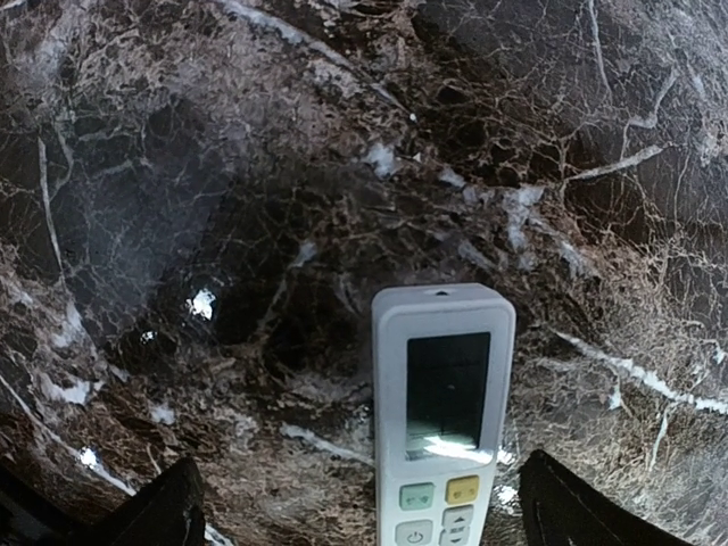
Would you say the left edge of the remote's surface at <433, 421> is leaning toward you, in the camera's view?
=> yes
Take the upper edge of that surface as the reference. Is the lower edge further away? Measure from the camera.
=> yes
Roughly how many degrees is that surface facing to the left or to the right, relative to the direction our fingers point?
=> 4° to the right
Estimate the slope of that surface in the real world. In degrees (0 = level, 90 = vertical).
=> 0°
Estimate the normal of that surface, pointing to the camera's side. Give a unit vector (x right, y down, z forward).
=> (0.07, 0.20, -0.98)
